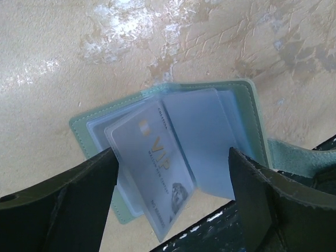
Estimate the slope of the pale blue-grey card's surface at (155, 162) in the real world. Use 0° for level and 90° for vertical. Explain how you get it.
Normal (right, down, forward): (0.69, -0.10, -0.72)
Up: (0.20, 0.28, -0.94)
Result: 39°
